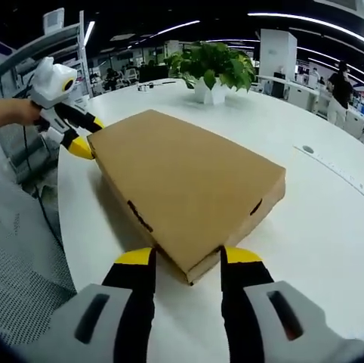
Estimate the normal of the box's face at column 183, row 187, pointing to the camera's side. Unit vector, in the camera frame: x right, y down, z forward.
(-0.09, -0.72, -0.69)
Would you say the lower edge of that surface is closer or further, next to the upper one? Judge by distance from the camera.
closer
